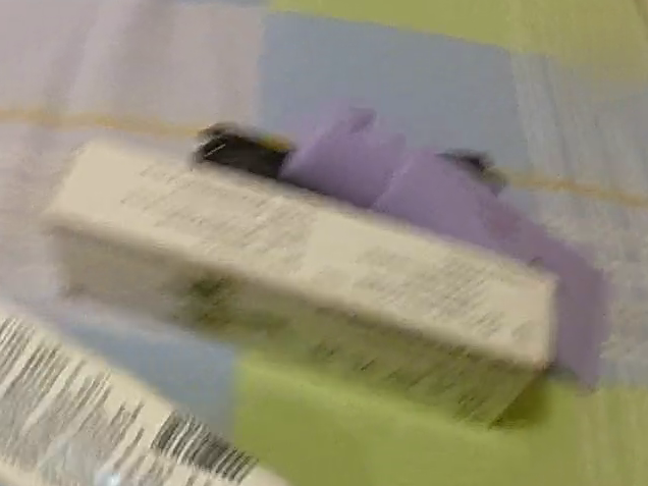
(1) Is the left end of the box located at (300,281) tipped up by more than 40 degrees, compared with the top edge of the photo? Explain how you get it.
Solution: Ends: left (49,202); right (548,366)
Result: No
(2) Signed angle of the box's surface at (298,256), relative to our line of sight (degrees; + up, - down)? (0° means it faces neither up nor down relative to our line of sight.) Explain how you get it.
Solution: Normal (right, down, forward): (0.14, -0.53, -0.84)
Result: 31
